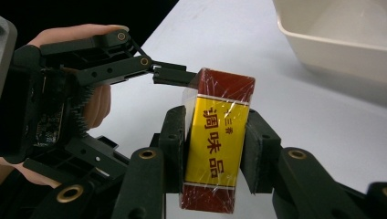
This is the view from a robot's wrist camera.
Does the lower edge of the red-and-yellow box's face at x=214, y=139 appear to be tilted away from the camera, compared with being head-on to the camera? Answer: yep
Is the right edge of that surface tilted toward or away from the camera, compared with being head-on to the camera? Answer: away
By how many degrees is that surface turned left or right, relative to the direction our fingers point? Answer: right by 4°
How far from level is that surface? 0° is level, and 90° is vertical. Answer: 54°
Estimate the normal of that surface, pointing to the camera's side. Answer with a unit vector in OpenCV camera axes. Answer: (0.07, 0.08, -0.99)
